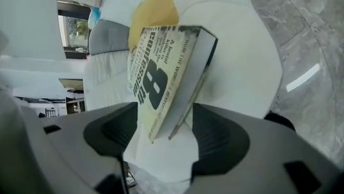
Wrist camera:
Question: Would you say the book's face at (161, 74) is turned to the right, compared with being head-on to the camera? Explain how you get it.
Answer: Normal (right, down, forward): (-0.81, 0.01, -0.59)
Result: Nope.

